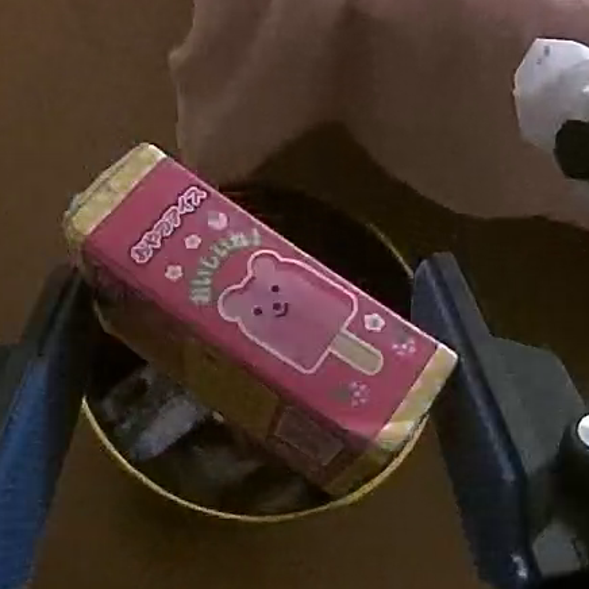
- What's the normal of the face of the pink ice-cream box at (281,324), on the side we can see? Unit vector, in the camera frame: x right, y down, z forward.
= x=0.13, y=-0.38, z=-0.92
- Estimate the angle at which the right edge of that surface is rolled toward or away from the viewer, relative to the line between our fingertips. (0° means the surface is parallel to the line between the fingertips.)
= Away by 3 degrees
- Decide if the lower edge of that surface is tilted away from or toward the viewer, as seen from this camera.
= Toward
